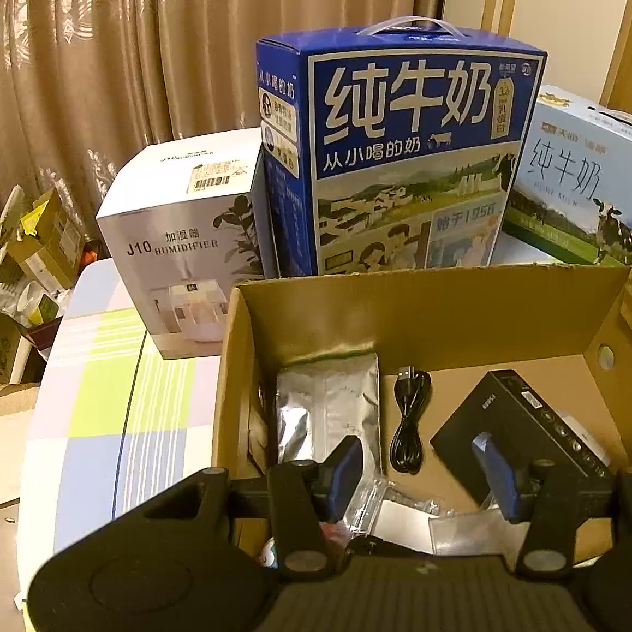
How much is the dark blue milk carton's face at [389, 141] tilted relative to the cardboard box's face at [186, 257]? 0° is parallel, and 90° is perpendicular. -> 25°.
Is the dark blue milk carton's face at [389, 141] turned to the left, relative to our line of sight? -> No.
